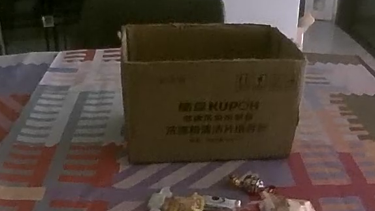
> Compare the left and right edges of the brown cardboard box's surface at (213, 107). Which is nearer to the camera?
left
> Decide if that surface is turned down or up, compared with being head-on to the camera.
down
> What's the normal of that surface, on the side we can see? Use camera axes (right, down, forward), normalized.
[0.09, 0.50, -0.86]
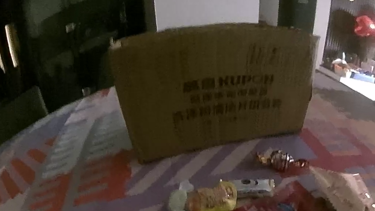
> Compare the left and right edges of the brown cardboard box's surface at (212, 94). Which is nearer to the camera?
left
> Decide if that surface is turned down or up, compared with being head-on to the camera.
down
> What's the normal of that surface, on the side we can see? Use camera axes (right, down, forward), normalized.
[0.18, 0.39, -0.90]
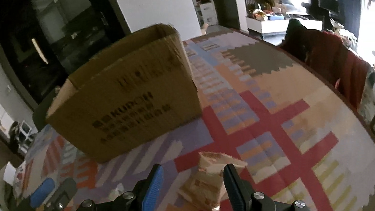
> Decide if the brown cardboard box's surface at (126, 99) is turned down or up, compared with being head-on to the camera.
down
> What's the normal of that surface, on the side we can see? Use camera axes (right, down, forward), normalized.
[0.33, 0.61, -0.72]
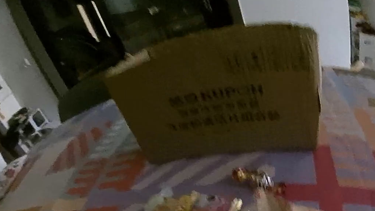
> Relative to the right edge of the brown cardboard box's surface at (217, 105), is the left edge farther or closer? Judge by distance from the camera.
farther
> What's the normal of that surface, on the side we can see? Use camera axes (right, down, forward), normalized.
[-0.22, 0.47, -0.85]
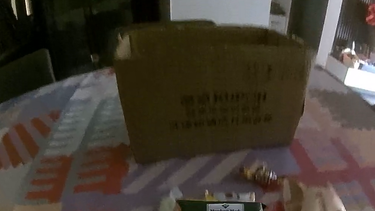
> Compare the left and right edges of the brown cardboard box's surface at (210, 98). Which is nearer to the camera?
left
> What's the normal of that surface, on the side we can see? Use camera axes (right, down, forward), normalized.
[0.11, 0.50, -0.86]
